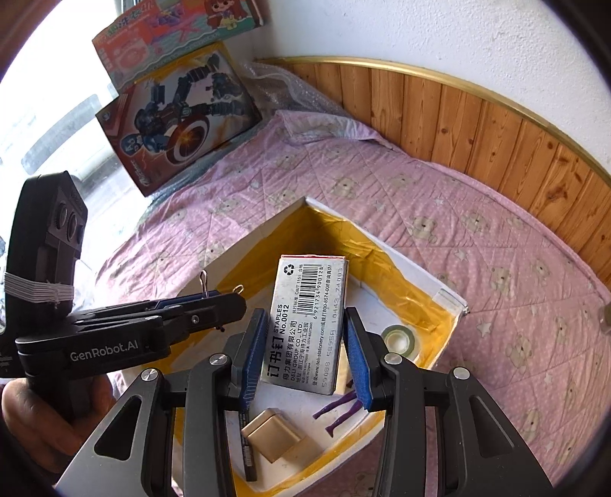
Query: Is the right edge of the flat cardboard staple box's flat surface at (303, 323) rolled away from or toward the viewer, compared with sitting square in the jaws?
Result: toward the viewer
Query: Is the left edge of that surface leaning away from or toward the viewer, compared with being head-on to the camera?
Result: away from the viewer
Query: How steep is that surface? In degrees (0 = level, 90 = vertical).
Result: 15°
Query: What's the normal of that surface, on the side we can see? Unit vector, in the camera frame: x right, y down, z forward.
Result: x=-0.29, y=-0.41, z=-0.86
